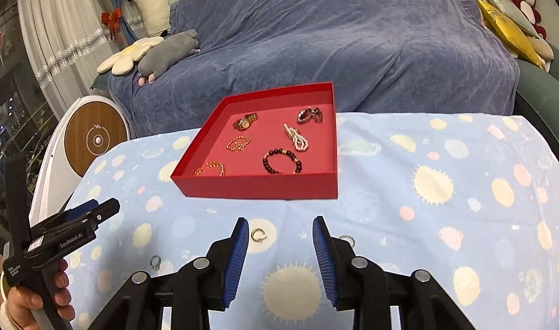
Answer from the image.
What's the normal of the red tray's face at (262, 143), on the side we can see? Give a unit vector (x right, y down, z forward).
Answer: (-0.23, -0.69, -0.68)
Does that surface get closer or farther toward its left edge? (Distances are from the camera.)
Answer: farther
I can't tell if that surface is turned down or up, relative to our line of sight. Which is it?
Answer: up
